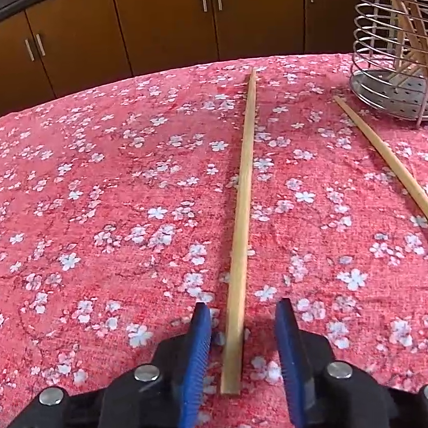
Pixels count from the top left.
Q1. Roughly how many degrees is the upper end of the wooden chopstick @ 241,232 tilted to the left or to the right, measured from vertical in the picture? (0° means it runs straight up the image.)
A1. 4° right.

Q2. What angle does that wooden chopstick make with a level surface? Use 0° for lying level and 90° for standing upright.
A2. 0°.

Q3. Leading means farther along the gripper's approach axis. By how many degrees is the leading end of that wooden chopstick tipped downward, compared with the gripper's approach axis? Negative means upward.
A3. -37

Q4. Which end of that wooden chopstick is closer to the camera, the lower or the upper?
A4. Lower.

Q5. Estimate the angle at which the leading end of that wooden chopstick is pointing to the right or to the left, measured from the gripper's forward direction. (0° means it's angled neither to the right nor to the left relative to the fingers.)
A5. 4° right.

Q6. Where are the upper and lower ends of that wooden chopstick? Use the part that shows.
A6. 253,69 and 230,394

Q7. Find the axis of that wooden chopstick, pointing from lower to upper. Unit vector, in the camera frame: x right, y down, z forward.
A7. [0.11, -0.75, 0.65]

